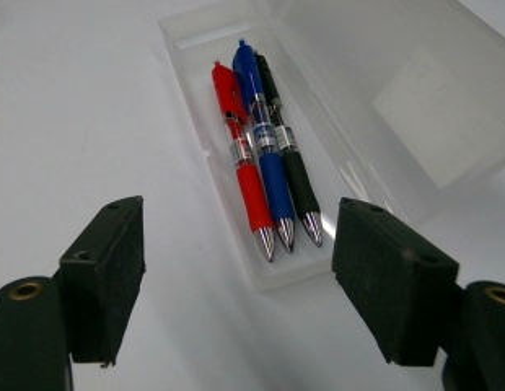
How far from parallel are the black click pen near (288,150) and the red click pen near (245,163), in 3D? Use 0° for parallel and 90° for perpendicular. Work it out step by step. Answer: Ends: upper (257,54); lower (319,245)
Axis, lower to upper (right, down, forward): [-0.19, -0.84, 0.51]
Other ends: upper (220,61); lower (270,261)
Other axis, lower to upper: [-0.21, -0.84, 0.50]
Result: 1°
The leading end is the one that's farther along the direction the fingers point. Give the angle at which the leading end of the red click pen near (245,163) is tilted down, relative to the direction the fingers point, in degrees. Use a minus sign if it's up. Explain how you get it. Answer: Ends: upper (220,61); lower (270,261)
Axis, lower to upper (right, down, forward): [-0.21, -0.84, 0.50]
Fingers: [-0.13, -0.31, 0.94]
Result: -40
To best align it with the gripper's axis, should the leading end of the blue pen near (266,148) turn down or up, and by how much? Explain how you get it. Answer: Ends: upper (239,40); lower (292,251)
Axis, lower to upper (right, down, forward): [-0.18, -0.87, 0.45]
Fingers: [-0.13, -0.31, 0.94]
Result: Turn it down by 44°
